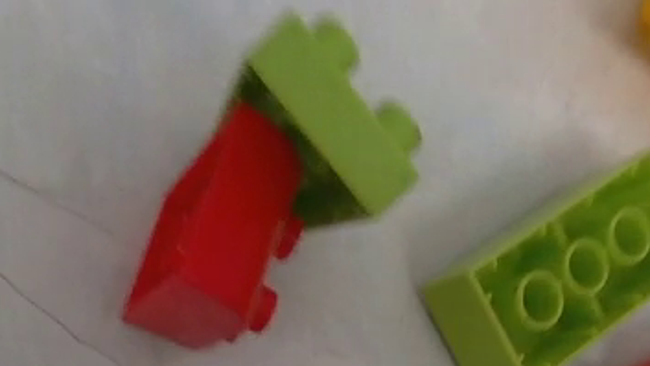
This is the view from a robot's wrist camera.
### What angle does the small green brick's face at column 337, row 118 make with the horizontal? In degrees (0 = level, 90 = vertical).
20°

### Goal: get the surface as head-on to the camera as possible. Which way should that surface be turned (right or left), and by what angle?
turn it 13° left

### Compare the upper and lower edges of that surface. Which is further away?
upper

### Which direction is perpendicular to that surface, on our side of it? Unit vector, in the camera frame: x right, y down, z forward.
[0.21, -0.10, -0.97]

